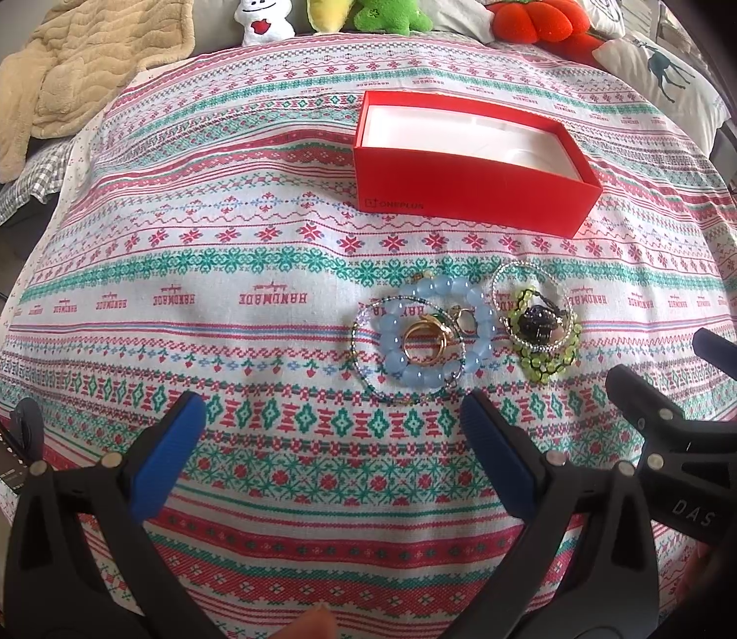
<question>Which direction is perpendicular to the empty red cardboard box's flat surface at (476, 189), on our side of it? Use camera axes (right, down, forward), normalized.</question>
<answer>[-0.12, 0.91, -0.41]</answer>
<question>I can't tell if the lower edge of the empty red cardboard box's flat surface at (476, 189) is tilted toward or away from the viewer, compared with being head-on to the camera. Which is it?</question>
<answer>Away from the viewer.</answer>
